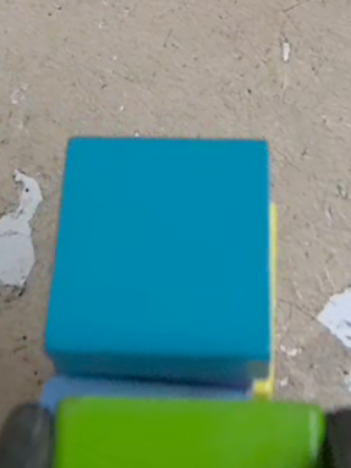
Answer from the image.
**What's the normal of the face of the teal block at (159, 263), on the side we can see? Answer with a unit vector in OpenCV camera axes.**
[-0.07, -0.31, -0.95]

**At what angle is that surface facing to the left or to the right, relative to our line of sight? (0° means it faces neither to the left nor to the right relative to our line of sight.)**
5° to the left

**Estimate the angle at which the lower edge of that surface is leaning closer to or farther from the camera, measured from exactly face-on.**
17° closer to the camera

